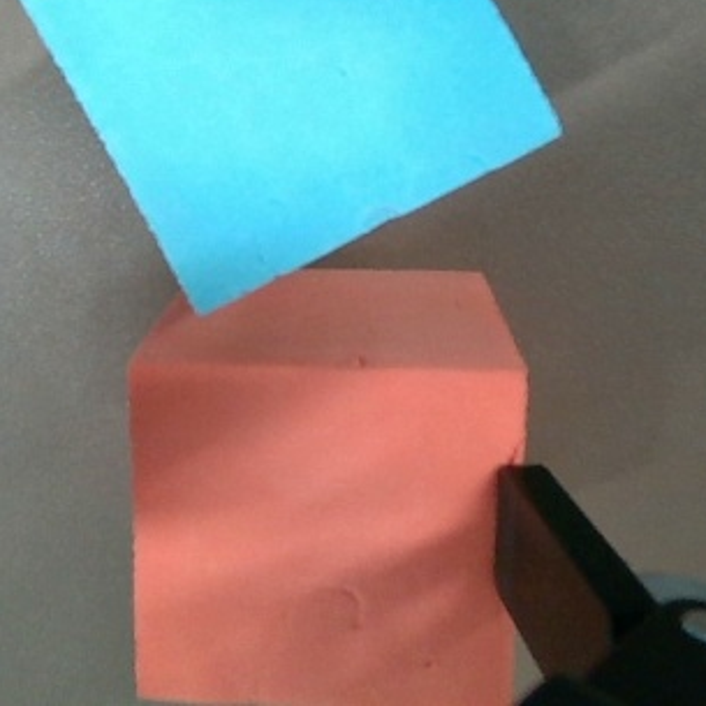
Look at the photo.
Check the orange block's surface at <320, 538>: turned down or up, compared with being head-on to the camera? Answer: Down
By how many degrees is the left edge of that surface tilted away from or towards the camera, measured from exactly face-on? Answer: Away from the camera by 3°
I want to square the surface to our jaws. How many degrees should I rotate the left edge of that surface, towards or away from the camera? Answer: Turn it towards the camera by 4°
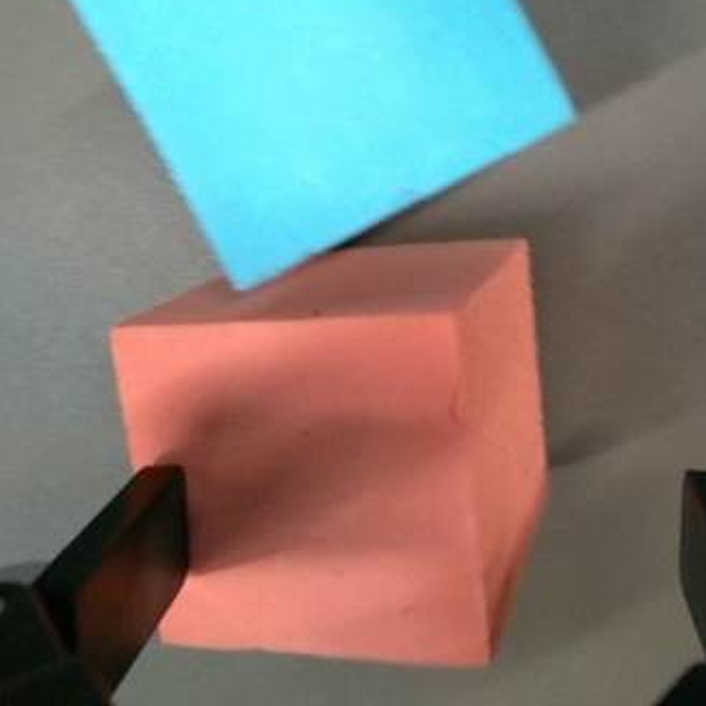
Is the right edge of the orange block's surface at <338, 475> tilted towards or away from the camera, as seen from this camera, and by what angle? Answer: Towards the camera by 24°
